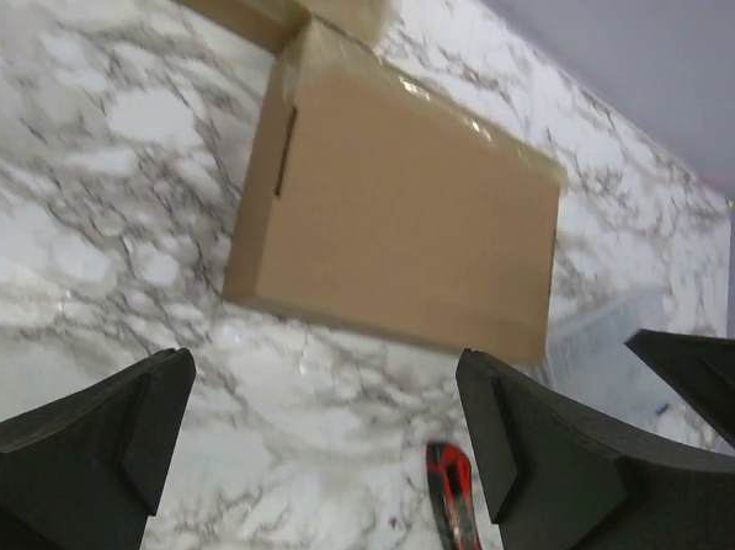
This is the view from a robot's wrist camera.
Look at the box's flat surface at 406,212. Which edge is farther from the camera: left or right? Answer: the right edge
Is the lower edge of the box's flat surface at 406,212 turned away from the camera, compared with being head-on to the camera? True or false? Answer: false
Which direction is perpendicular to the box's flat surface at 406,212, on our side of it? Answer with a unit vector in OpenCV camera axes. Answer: x=0.55, y=-0.09, z=-0.83
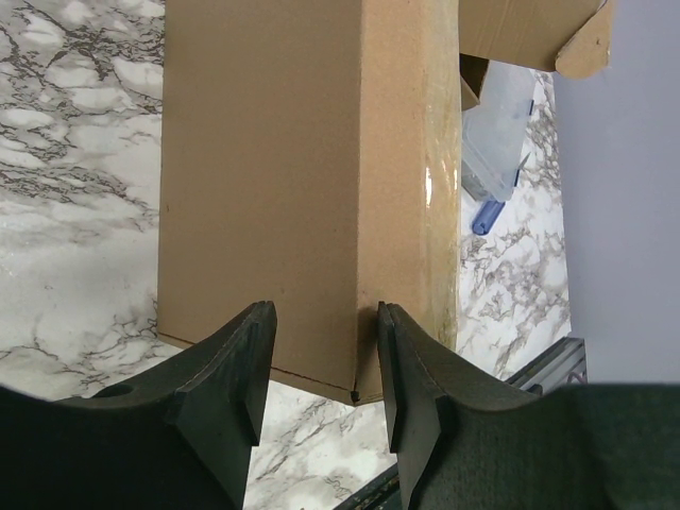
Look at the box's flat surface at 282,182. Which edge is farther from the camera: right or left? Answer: the left edge
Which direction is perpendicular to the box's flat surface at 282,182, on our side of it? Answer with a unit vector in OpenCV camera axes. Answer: x=-0.71, y=-0.04, z=-0.70
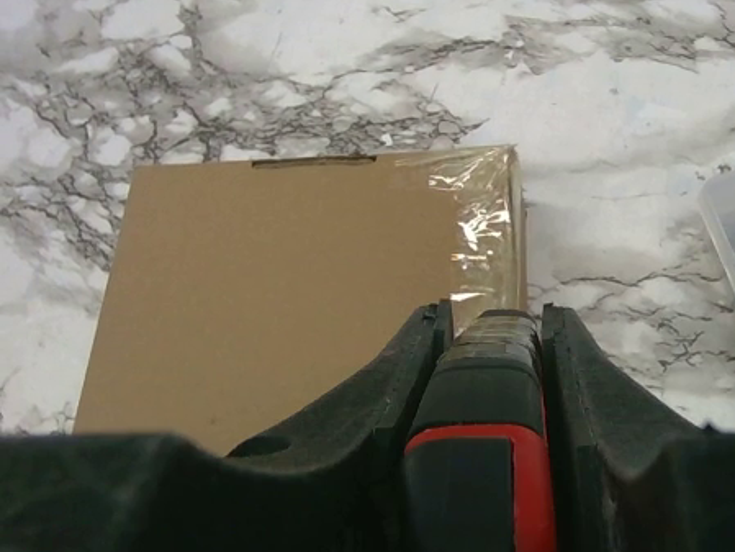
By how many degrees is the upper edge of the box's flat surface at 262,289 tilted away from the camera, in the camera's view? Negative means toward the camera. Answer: 18
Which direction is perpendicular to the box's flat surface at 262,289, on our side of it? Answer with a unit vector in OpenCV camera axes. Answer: x=-0.35, y=-0.29, z=-0.89
